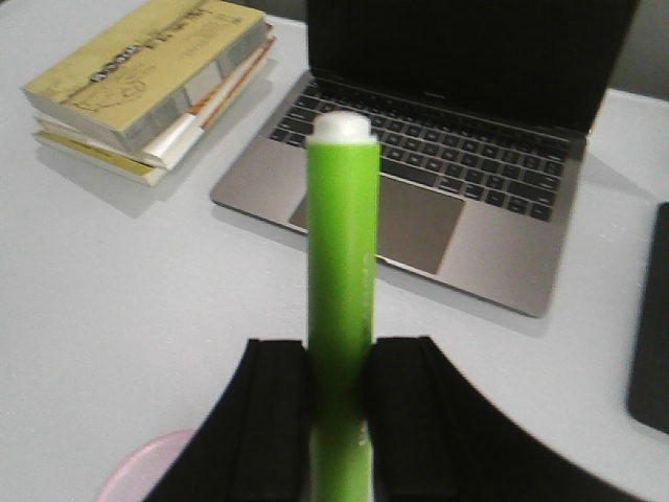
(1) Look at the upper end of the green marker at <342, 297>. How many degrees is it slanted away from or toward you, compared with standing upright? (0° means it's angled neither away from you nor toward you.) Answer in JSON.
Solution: {"direction": "away", "degrees": 38}
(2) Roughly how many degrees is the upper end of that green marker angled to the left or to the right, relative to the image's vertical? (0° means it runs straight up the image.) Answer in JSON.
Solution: {"direction": "right", "degrees": 1}
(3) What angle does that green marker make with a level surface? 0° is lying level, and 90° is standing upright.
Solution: 51 degrees
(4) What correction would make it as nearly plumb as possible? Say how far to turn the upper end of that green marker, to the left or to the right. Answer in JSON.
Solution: {"turn": "left", "degrees": 9}
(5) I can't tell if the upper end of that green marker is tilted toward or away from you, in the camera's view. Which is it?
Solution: toward
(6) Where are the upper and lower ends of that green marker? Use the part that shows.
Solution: <345, 112> and <339, 501>
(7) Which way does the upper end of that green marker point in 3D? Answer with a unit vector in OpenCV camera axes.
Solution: x=0.01, y=-0.95, z=-0.30
